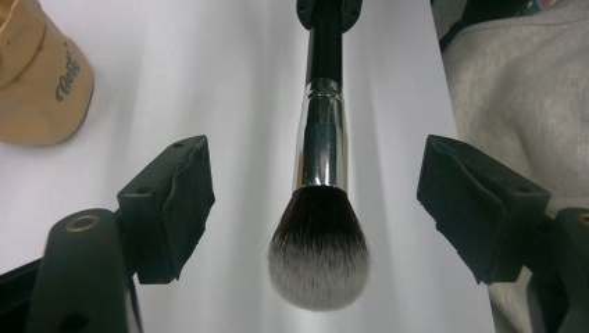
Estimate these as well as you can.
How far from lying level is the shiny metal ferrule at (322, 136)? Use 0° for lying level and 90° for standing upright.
12 deg
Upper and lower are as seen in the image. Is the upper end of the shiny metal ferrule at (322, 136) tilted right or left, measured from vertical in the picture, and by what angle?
4 deg right
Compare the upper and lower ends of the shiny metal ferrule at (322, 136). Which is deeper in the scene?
the upper end
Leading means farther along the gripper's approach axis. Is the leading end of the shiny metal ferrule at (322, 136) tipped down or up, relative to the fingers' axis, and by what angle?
41 deg up
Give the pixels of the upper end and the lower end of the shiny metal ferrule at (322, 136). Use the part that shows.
(327, 79) and (318, 191)
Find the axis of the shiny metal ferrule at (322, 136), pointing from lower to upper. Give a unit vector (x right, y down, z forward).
[0.11, -0.85, 0.52]
